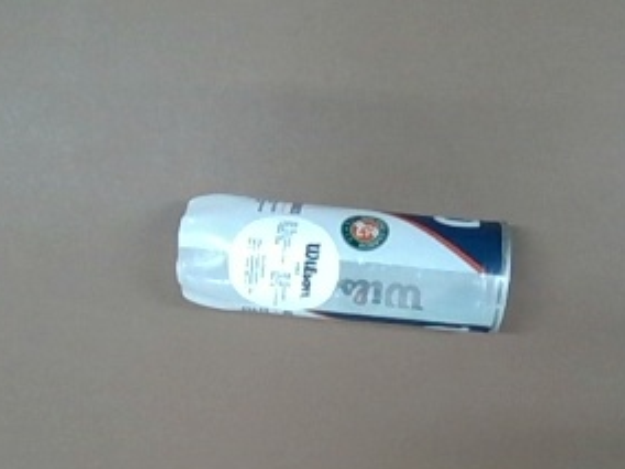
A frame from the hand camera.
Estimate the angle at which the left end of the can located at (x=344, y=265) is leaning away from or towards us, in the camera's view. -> away by 2°
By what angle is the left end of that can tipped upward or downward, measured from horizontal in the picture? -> up by 6°
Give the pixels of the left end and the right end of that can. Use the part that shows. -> (x=177, y=247) and (x=509, y=283)
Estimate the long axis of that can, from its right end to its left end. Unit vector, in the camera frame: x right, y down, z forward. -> x=-0.99, y=-0.10, z=0.07
